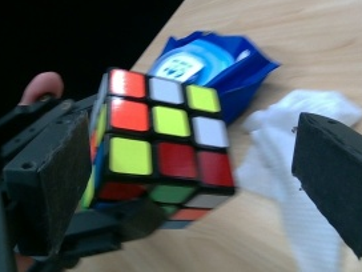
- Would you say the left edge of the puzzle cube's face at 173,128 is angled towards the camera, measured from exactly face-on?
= yes
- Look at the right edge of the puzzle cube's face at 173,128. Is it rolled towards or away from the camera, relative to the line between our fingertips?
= away
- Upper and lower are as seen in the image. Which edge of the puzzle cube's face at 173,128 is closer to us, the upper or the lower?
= lower
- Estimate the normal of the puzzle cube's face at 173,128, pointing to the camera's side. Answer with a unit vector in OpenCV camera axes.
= (0.32, -0.55, -0.77)
